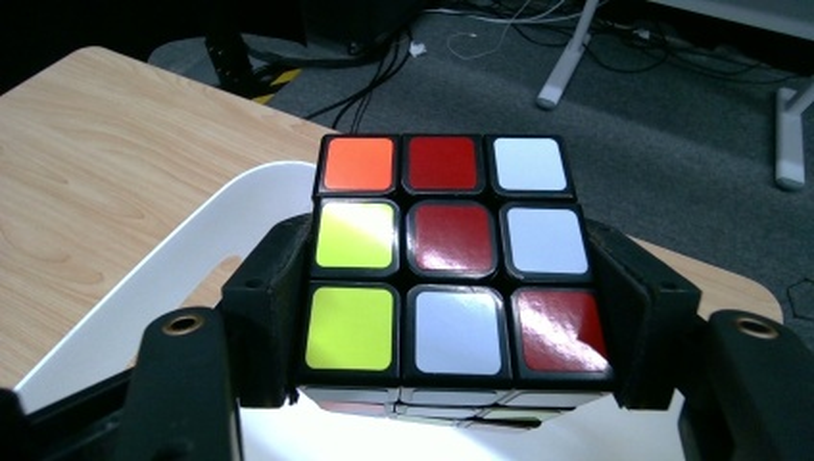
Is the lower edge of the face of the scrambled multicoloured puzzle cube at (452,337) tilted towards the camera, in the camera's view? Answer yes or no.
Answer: yes
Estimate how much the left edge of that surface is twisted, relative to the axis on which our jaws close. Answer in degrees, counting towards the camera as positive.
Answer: -1
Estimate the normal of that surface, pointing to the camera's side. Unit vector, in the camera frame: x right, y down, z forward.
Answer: [-0.01, -0.49, -0.87]
